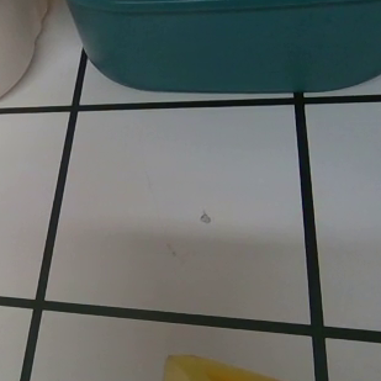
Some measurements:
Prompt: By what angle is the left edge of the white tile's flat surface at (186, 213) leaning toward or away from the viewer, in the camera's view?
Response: away by 1°

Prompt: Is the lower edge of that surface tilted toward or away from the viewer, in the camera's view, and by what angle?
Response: toward by 28°

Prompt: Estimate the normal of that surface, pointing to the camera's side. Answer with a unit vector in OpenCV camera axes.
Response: [-0.01, -0.51, -0.86]

